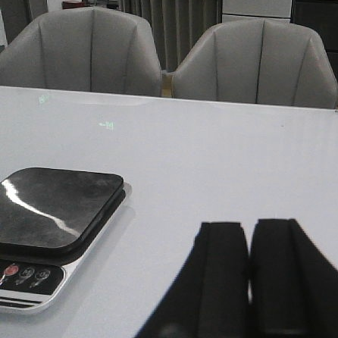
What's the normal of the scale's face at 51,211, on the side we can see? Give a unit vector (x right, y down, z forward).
x=-0.05, y=-0.88, z=-0.47

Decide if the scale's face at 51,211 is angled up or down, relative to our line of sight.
up

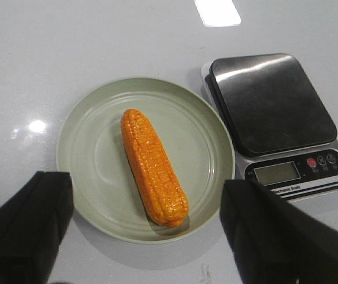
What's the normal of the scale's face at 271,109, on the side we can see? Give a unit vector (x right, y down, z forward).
x=0.23, y=-0.42, z=-0.88

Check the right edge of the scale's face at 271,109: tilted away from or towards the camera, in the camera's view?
away

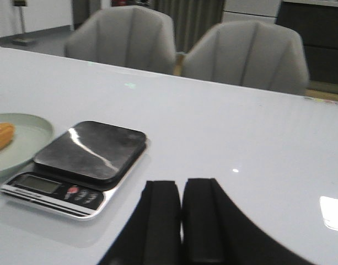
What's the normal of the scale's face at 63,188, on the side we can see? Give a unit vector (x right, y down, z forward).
x=0.00, y=-0.80, z=-0.60

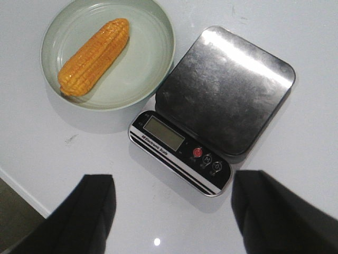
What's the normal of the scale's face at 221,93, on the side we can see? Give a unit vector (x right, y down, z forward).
x=-0.09, y=-0.23, z=-0.97

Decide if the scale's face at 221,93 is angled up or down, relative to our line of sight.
up

